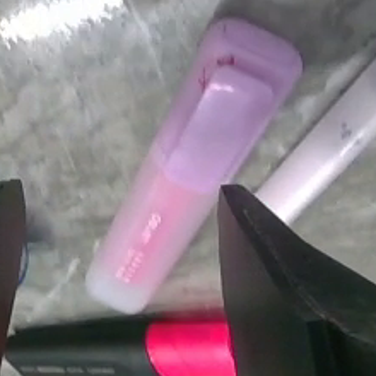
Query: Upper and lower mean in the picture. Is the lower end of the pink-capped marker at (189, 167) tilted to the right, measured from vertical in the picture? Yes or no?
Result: No.
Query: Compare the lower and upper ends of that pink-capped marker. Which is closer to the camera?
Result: Upper.
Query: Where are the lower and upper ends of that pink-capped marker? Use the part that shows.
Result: (111, 307) and (265, 29)
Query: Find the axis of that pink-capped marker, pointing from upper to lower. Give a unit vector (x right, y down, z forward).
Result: (-0.34, 0.58, 0.74)
